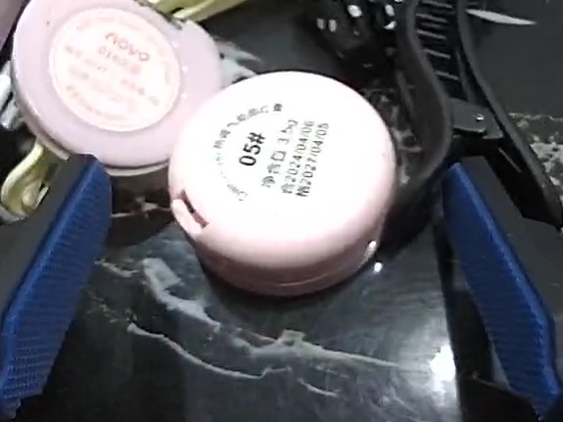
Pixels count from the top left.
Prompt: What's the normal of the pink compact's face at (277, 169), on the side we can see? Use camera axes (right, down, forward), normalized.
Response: x=-0.13, y=-0.42, z=-0.90

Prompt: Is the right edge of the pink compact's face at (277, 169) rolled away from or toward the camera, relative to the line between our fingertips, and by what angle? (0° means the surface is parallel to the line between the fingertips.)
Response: toward the camera by 8 degrees

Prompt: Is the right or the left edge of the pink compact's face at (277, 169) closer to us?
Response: the right edge

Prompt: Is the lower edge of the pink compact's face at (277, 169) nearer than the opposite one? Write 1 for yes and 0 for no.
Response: 1

